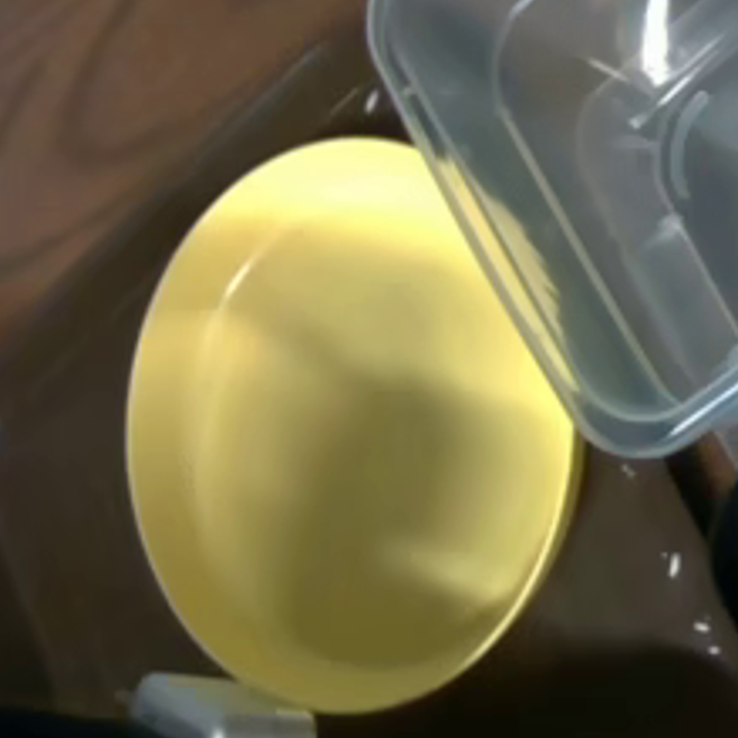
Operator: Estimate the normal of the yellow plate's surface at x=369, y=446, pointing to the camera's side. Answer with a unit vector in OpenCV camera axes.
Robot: [-0.67, -0.11, -0.73]
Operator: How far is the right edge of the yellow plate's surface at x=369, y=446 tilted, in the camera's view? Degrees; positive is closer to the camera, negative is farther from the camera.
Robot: 42
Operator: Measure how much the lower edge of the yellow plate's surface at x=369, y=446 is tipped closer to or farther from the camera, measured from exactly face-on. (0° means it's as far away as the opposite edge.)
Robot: Closer to the camera by 5°
